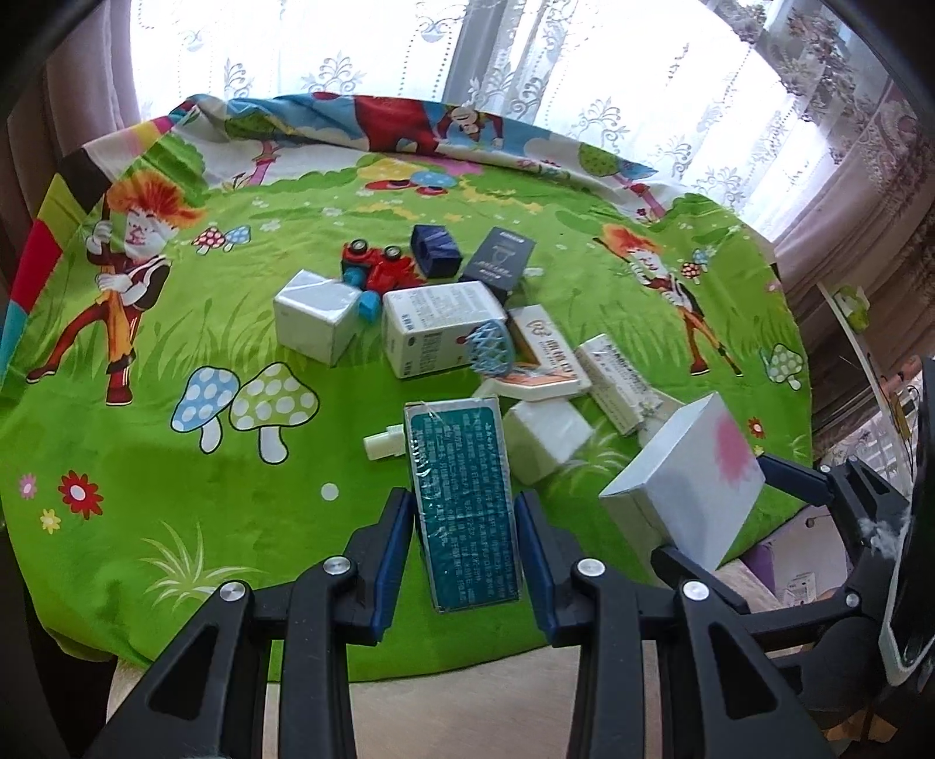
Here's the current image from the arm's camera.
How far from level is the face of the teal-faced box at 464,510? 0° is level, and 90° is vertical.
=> 20 degrees
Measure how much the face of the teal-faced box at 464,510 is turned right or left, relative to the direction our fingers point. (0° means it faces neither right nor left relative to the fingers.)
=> right by 8 degrees
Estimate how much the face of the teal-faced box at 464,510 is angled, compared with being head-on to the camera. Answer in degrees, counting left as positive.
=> -9
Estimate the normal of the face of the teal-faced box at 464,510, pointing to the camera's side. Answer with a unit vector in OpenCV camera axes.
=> [0.16, -0.24, -0.96]
